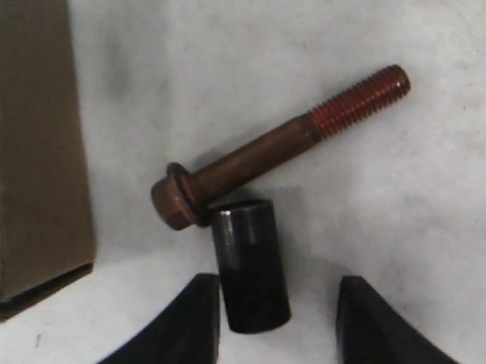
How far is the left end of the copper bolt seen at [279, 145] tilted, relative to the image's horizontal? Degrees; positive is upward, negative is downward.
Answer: -29
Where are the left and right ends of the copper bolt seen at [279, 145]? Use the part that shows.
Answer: [158, 212] and [407, 75]
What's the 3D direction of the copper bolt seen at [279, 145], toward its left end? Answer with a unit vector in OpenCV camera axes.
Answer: (-0.87, 0.48, 0.12)
